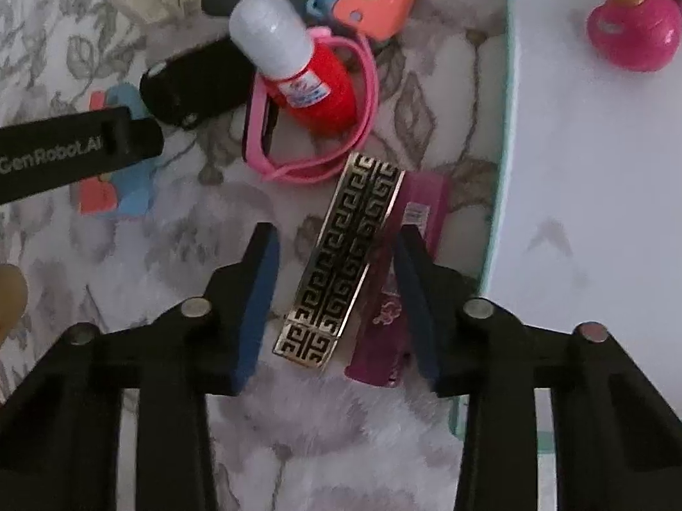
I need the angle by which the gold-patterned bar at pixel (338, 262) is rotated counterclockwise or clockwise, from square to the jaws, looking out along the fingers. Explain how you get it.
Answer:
Ends: upper (378, 159); lower (297, 363)
Axis, lower to upper (right, down, forward): x=0.36, y=-0.92, z=-0.14
Fingers: x=-0.02, y=-0.54, z=0.84
Result: 22 degrees CW
